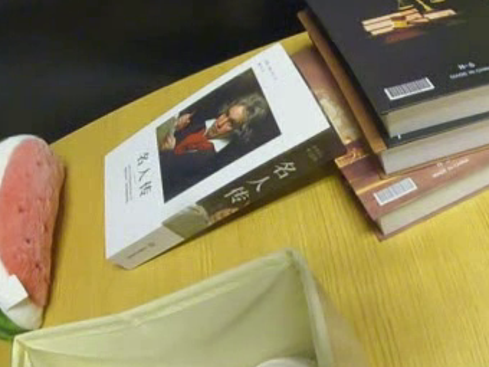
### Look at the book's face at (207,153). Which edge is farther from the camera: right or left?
left

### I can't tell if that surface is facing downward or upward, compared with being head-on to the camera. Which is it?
up

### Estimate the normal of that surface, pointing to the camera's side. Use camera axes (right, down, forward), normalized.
[-0.57, -0.46, -0.68]

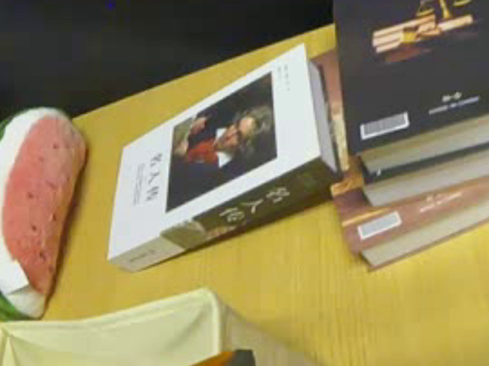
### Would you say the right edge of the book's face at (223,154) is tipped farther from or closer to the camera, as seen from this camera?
closer

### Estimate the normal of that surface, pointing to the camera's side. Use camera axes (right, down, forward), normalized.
[-0.65, -0.46, -0.61]

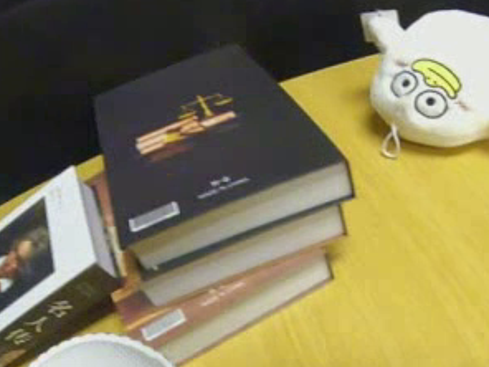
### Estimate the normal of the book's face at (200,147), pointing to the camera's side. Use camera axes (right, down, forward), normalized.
[-0.28, -0.74, -0.61]

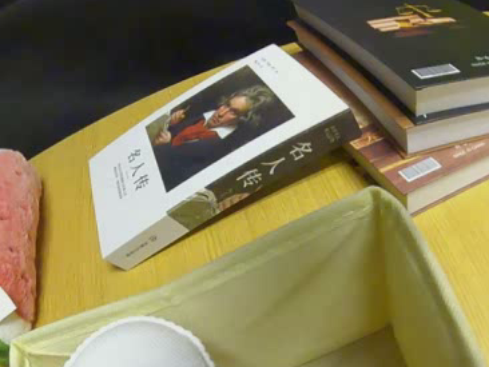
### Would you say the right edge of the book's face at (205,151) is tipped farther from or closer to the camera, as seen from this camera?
closer

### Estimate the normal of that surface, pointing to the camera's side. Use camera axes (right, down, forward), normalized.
[-0.49, -0.50, -0.71]

